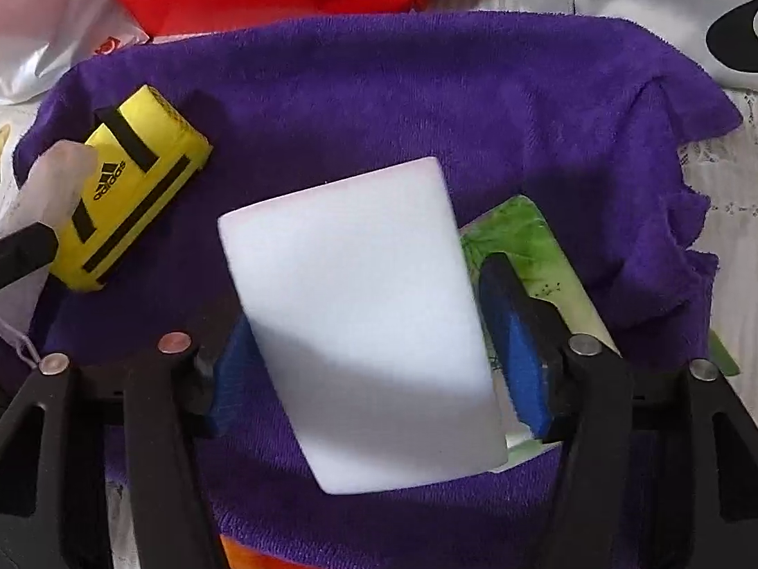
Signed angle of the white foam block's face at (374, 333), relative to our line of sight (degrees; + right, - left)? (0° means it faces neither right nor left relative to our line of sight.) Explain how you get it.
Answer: Normal (right, down, forward): x=-0.08, y=0.23, z=-0.97
Result: -6
